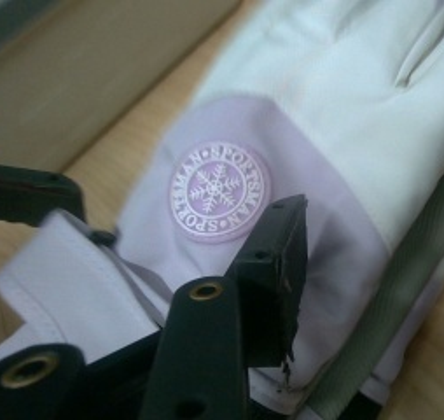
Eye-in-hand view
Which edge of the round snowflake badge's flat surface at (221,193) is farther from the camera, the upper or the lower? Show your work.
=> Normal (right, down, forward): x=-0.30, y=-0.16, z=-0.94
Result: Upper
